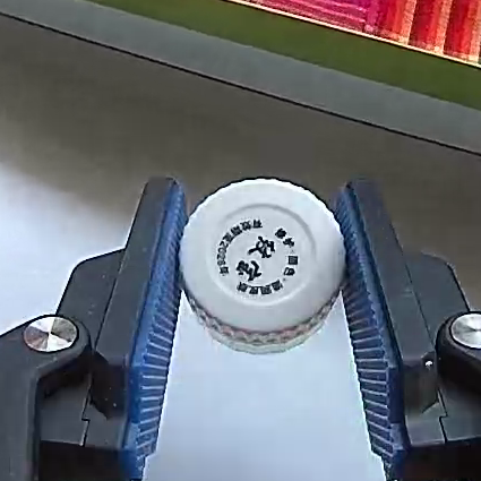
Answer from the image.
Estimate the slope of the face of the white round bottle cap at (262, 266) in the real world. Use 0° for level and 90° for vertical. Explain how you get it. Normal (right, down, forward): x=-0.04, y=-0.20, z=-0.98
Up: x=-0.07, y=-0.35, z=-0.93
Result: 9 degrees
